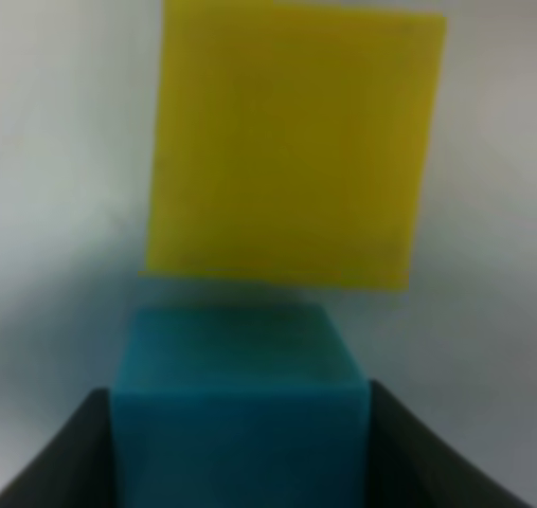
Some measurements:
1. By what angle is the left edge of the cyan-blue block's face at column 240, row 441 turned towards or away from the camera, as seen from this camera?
towards by 6 degrees
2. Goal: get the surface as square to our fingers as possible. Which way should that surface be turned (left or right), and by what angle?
turn it left by 1 degree
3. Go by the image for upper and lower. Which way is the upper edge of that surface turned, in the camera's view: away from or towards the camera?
towards
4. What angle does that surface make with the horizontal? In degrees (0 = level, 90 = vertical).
3 degrees
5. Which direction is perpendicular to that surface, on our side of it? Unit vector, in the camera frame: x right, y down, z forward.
[0.13, 0.22, -0.97]
